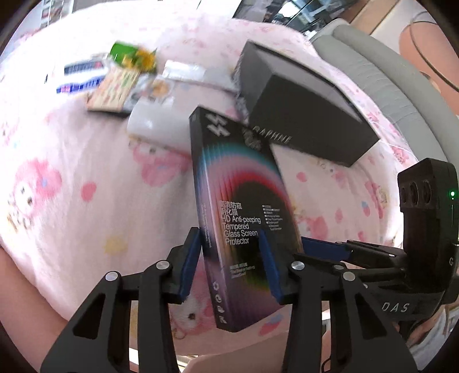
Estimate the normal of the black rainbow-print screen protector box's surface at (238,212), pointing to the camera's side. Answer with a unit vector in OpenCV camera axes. (0.57, -0.42, -0.71)
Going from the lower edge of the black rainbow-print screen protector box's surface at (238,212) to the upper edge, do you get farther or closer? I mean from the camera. Farther
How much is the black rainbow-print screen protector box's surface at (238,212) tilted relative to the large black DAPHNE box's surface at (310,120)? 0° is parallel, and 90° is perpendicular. 86°
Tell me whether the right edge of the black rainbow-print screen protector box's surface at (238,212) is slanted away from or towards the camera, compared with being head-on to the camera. Away
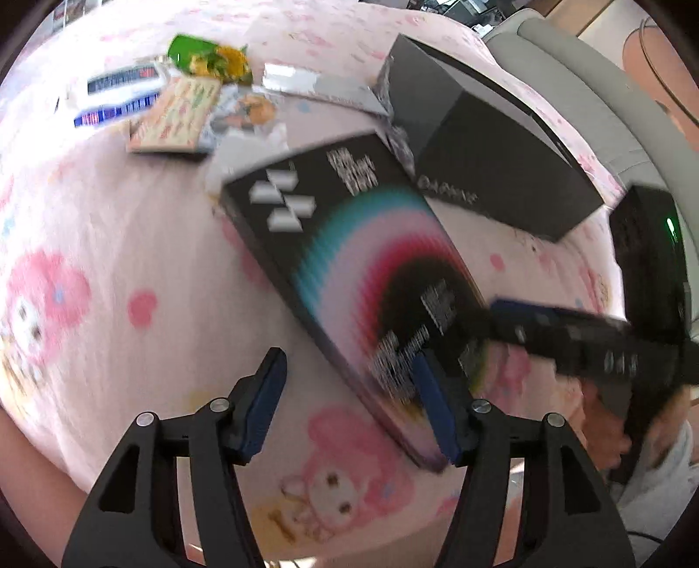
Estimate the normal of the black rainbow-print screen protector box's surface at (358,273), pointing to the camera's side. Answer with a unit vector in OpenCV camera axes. (0.47, -0.19, -0.86)
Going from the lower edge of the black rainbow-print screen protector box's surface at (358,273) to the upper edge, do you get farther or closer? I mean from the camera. Farther
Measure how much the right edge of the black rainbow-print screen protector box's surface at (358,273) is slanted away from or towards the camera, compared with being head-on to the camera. 31° away
